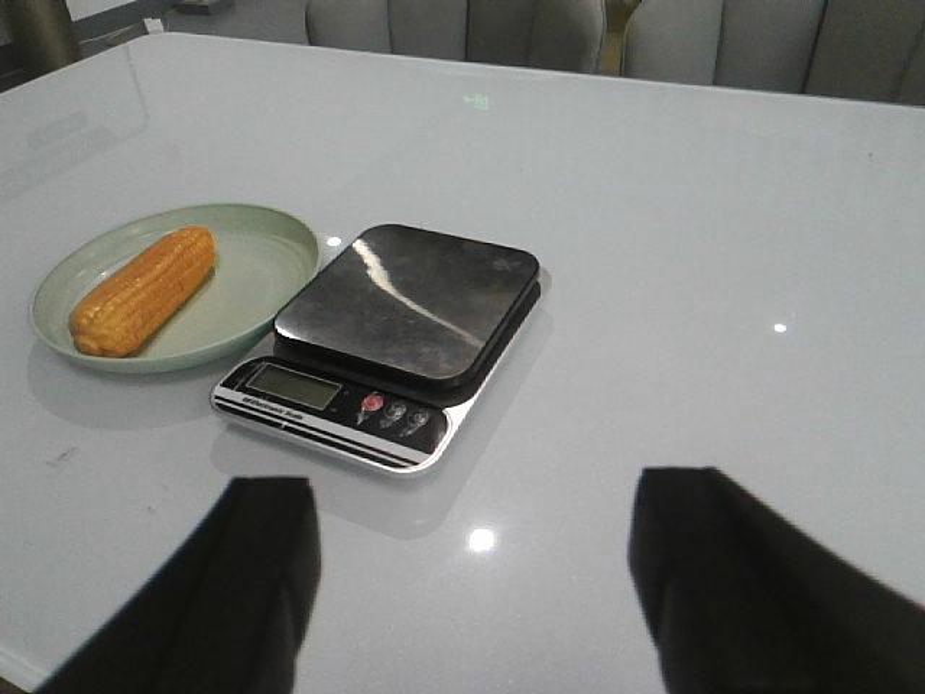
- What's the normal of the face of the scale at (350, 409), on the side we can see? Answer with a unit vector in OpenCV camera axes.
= x=-0.09, y=-0.70, z=-0.71
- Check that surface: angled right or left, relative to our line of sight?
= left
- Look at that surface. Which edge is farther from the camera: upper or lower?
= upper
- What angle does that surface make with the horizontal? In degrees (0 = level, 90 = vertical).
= 6 degrees
